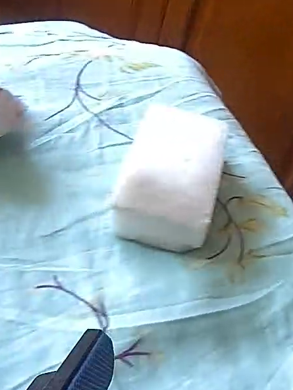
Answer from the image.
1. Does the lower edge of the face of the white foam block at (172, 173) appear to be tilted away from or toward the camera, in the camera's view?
Toward.
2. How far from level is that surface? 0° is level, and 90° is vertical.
6°.
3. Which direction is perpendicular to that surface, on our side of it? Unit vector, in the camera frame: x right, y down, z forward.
x=0.12, y=-0.57, z=-0.81
